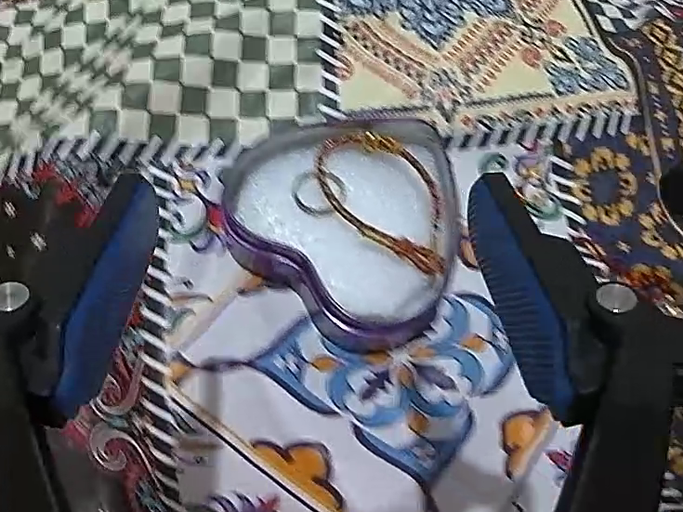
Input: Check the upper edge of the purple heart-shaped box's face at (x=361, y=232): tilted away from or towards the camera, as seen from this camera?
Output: Away
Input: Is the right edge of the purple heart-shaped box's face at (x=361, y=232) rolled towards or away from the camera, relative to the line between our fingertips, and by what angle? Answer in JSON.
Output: {"direction": "away", "degrees": 1}
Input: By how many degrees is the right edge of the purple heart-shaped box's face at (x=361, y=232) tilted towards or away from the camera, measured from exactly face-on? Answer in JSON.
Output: {"direction": "away", "degrees": 6}
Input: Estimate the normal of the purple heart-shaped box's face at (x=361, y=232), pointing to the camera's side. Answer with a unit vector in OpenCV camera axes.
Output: x=0.06, y=-0.41, z=-0.91
